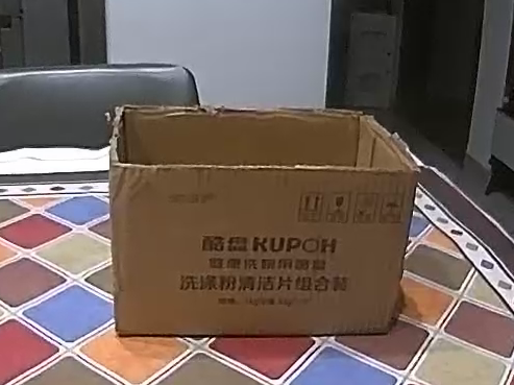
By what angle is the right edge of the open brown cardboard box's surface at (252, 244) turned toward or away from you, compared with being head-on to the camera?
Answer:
8 degrees away.
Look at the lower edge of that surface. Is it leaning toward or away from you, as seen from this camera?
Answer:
Away.
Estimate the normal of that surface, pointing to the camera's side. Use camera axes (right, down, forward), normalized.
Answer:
x=0.13, y=0.42, z=-0.90
